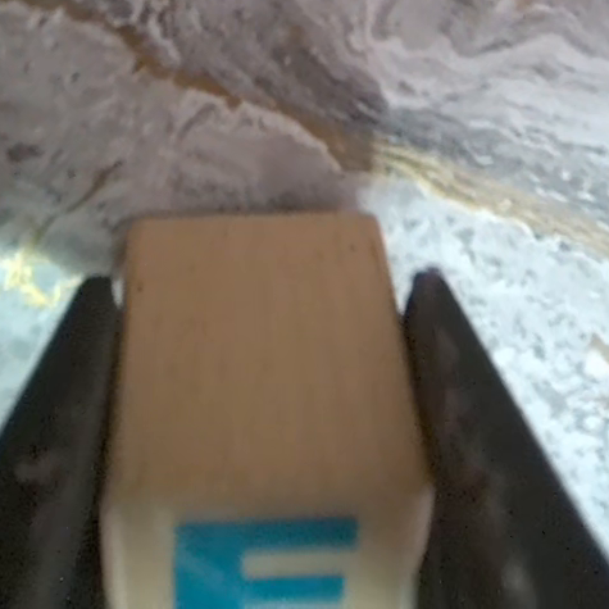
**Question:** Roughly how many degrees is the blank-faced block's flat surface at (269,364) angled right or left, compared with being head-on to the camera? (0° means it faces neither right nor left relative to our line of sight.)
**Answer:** Right by 3 deg.

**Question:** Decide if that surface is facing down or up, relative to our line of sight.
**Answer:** Up.

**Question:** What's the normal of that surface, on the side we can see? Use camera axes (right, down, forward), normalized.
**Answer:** [0.06, -0.65, -0.76]

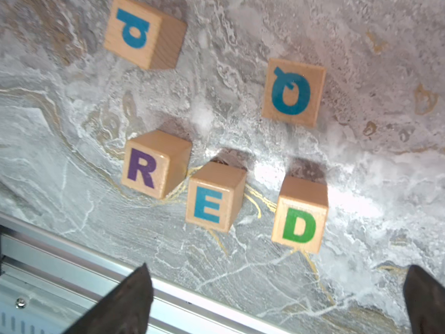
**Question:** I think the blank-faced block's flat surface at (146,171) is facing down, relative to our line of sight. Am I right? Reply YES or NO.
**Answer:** YES

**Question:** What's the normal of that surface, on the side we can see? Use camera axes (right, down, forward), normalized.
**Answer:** [-0.33, 0.34, -0.88]

